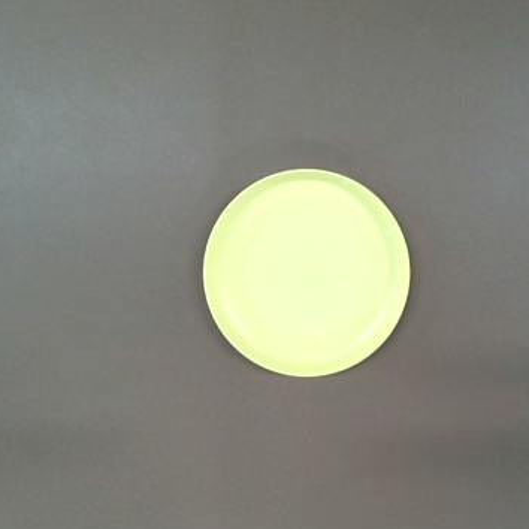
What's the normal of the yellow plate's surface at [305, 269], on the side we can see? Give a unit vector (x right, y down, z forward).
[-0.09, 0.04, -0.99]
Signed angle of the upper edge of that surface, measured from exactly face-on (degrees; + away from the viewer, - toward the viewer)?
-3
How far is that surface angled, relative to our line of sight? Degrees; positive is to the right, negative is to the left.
-1
